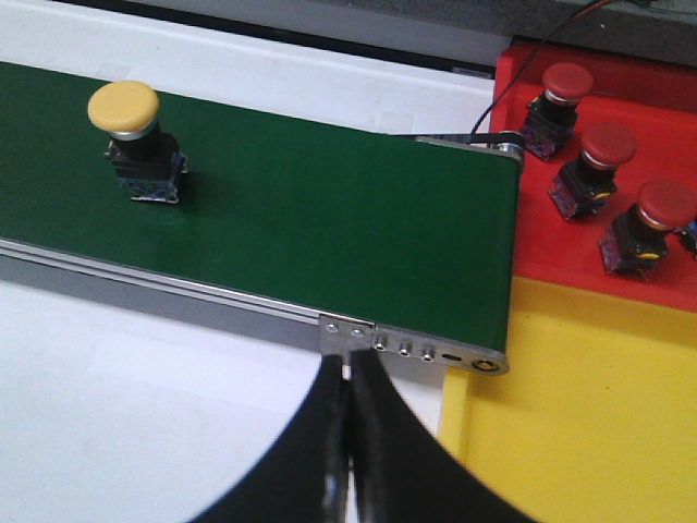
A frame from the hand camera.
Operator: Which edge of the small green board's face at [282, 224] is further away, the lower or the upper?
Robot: the upper edge
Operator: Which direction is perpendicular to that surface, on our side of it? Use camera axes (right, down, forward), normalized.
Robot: [0.03, -0.50, -0.87]
